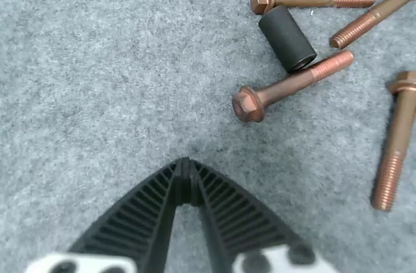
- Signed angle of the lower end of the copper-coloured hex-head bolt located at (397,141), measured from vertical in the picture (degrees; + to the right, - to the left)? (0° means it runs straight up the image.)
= -13
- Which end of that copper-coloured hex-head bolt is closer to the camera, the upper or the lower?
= Lower.
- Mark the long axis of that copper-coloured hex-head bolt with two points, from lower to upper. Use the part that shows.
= (382,210) and (413,71)
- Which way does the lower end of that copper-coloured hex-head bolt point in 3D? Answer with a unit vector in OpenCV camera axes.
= (-0.33, 0.94, -0.12)
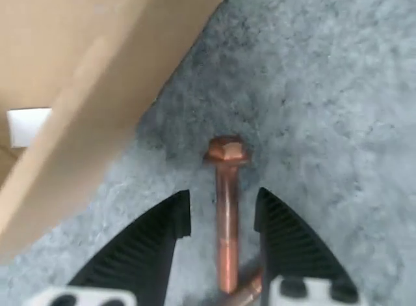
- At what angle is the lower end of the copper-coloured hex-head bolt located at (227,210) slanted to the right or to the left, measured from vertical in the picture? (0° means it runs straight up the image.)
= 0 degrees.
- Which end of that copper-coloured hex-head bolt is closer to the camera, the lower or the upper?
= Upper.
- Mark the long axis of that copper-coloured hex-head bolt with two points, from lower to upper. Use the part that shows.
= (227,293) and (227,136)
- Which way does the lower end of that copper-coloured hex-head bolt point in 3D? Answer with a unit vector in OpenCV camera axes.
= (0.02, 0.96, 0.28)
